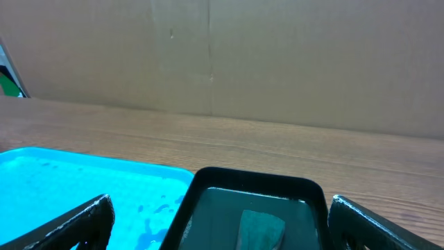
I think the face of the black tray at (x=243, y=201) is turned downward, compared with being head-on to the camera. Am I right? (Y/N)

N

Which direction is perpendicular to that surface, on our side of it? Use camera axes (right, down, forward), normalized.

x=0.00, y=-0.90, z=-0.43

